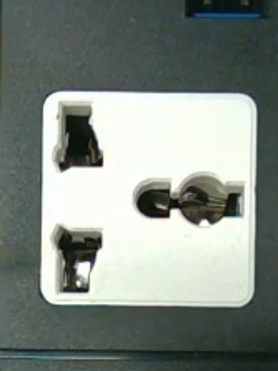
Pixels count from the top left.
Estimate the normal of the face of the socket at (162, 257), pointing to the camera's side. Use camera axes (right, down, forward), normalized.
[-0.02, -0.24, -0.97]

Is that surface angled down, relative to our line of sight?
nope

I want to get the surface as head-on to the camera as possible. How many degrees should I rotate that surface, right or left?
0 deg

